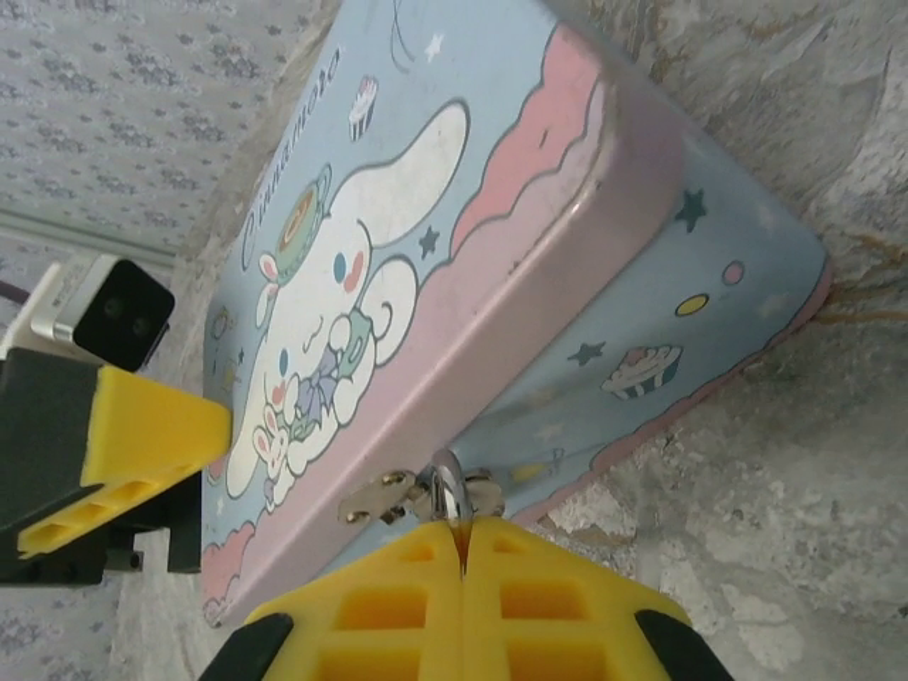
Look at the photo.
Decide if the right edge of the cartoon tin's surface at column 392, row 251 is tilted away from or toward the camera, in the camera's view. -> toward the camera
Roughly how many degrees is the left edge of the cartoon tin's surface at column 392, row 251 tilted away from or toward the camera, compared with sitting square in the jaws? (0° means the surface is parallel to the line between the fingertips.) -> 52 degrees away from the camera
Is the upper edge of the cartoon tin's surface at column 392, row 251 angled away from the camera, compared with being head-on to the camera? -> yep
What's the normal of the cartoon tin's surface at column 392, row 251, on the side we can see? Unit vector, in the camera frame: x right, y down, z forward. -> [-0.80, -0.17, -0.58]
